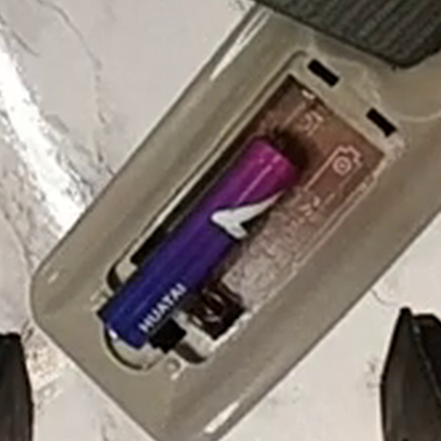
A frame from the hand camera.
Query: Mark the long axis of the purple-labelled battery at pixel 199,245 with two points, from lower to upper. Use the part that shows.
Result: 113,333 and 282,154
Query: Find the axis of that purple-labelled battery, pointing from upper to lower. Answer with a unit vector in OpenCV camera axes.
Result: x=-0.66, y=0.72, z=0.19
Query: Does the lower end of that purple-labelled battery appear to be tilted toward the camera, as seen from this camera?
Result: nope
